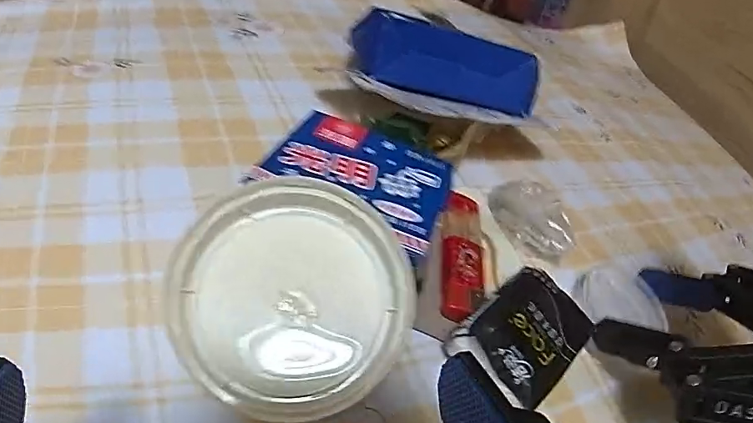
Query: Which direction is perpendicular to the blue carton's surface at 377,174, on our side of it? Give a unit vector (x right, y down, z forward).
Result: (0.26, -0.75, -0.61)
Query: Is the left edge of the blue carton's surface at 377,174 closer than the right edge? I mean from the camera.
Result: Yes
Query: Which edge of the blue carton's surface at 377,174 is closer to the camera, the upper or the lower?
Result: Lower
